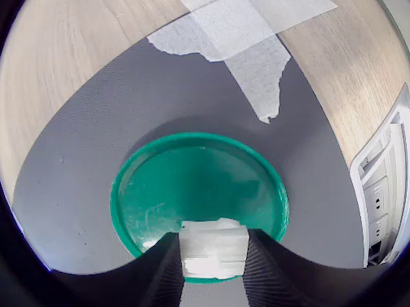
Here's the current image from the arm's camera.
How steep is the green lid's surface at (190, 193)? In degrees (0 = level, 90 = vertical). 1°
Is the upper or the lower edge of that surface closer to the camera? upper
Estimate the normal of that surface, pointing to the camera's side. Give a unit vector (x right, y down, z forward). [0.04, 0.15, -0.99]
